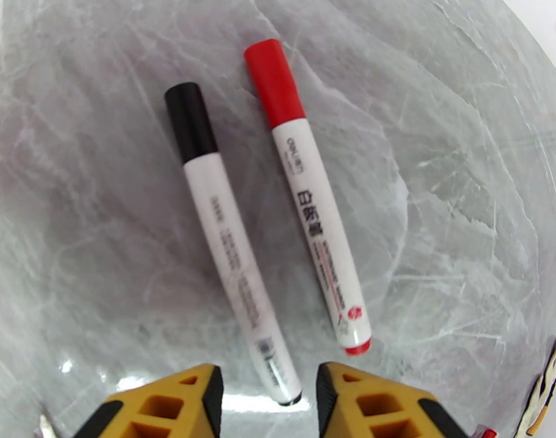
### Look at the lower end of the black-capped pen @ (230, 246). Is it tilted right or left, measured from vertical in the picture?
Right.

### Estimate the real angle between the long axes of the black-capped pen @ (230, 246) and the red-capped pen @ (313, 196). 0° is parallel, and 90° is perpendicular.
1°.

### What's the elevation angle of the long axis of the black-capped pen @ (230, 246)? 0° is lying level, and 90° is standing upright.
1°.

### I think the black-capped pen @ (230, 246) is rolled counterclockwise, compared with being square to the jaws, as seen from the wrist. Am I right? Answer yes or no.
Yes.

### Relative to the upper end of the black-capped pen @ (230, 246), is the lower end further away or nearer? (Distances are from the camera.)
Further away.

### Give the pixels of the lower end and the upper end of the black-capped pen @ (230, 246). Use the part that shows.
(290, 405) and (180, 83)

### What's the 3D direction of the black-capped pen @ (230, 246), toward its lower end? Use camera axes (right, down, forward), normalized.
x=0.31, y=0.95, z=0.08

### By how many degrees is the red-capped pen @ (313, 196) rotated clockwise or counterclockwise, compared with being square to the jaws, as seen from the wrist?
Counterclockwise by 20°.

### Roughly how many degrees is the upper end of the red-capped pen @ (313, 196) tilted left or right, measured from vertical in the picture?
Left by 18°.

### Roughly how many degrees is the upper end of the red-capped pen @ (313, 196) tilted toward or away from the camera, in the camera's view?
Toward by 4°.

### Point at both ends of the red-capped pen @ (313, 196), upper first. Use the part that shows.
(257, 42) and (359, 355)

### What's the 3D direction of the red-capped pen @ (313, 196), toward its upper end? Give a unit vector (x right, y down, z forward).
x=-0.32, y=-0.94, z=-0.09

